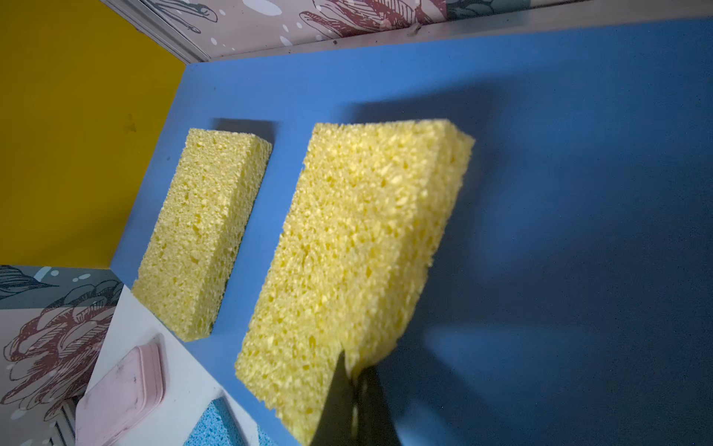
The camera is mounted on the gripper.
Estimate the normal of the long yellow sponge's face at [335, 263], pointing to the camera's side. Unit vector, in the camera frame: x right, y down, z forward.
[-0.56, -0.21, -0.80]
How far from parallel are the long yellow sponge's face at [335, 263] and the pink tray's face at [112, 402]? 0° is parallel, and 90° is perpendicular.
9 degrees
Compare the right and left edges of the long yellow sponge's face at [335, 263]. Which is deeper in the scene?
Left
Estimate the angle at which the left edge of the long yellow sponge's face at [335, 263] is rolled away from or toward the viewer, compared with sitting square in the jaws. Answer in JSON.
{"direction": "away", "degrees": 35}
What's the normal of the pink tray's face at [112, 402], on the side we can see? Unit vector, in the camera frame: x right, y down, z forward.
[-0.44, -0.20, -0.88]
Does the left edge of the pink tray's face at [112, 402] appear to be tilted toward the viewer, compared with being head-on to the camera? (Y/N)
N
